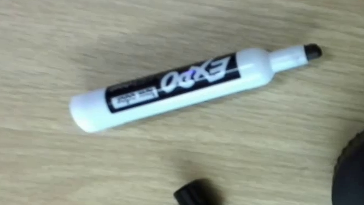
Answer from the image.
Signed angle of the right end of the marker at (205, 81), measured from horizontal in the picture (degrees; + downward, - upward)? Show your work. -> Ends: right (320, 48); left (73, 118)
Result: -16
